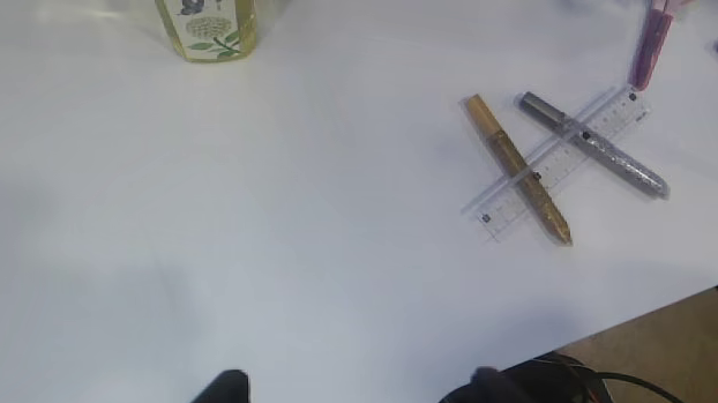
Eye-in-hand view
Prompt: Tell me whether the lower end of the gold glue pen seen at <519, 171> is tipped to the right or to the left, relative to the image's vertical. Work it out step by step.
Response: Ends: lower <570, 245>; upper <469, 99>
Result: Right.

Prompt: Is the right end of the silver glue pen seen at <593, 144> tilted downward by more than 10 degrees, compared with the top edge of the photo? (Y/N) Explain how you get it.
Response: Ends: right <669, 194>; left <522, 97>
Result: Y

